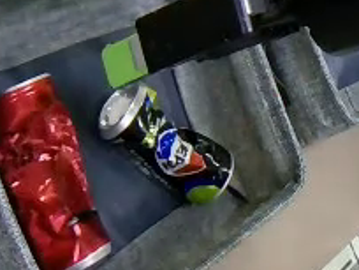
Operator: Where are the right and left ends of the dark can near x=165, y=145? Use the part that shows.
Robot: x=224, y=190 and x=108, y=98
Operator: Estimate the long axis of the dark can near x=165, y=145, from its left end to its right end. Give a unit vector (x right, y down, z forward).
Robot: (0.71, 0.54, 0.46)
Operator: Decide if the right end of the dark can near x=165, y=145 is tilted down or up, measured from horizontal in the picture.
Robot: Down
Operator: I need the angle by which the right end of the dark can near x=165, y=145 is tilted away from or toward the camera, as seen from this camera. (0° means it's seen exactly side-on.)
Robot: Away by 27 degrees
